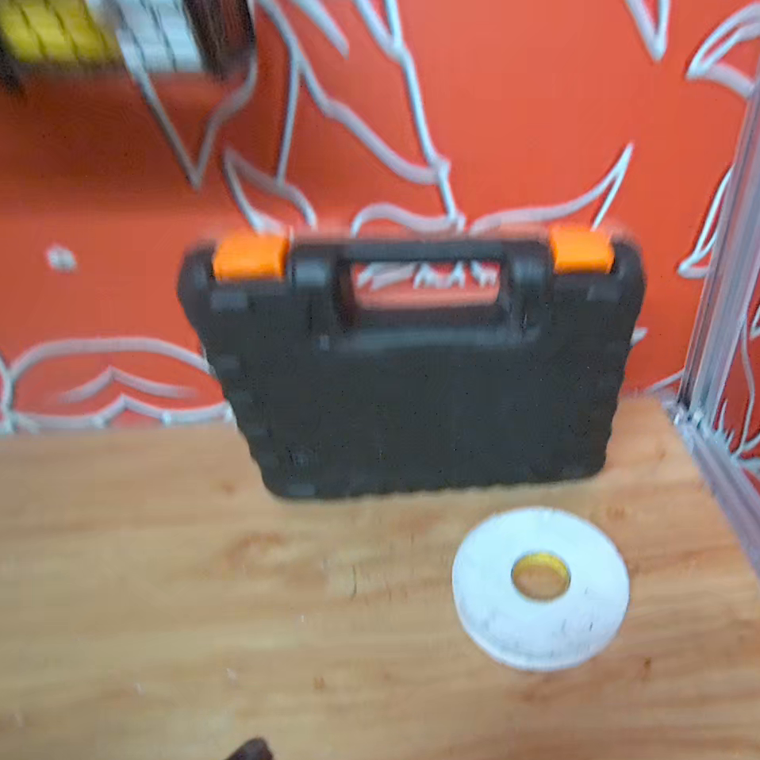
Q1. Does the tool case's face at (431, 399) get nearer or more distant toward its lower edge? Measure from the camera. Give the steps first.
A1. Normal (right, down, forward): (-0.05, 0.65, -0.76)
Result: More distant

